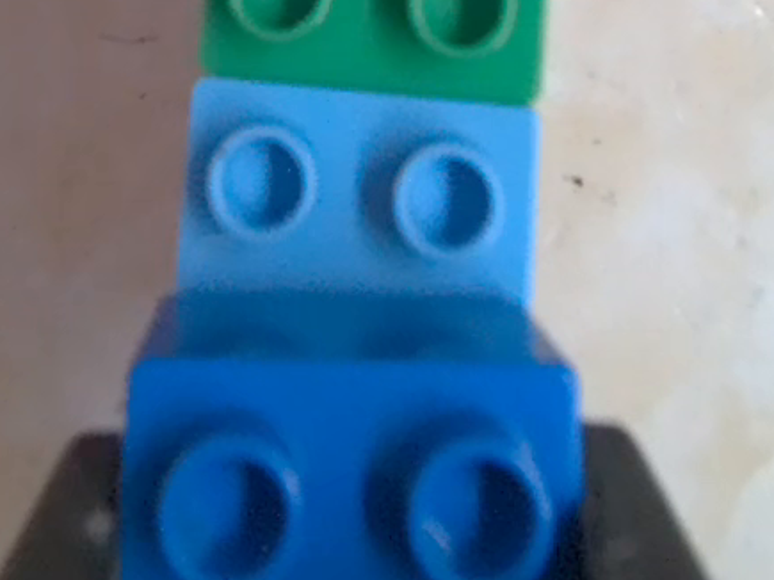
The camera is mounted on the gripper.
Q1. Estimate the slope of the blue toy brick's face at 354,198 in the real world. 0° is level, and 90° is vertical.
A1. 4°

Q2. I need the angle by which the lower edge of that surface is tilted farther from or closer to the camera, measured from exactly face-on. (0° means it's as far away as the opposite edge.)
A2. 4° farther

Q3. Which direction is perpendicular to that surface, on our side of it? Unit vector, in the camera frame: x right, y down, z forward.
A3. [0.01, 0.13, -0.99]

